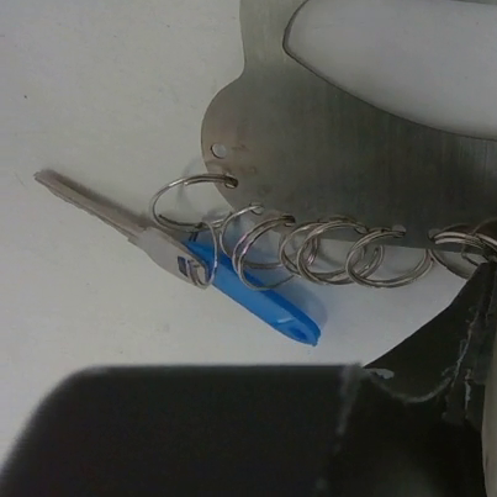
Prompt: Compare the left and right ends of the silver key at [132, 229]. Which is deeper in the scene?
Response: the left end

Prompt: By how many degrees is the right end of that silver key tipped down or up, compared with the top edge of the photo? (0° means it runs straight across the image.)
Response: down by 33°

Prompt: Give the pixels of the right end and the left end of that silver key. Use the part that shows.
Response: [210, 279] and [41, 170]

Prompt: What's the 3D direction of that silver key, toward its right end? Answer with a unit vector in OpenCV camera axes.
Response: [0.79, 0.60, -0.09]

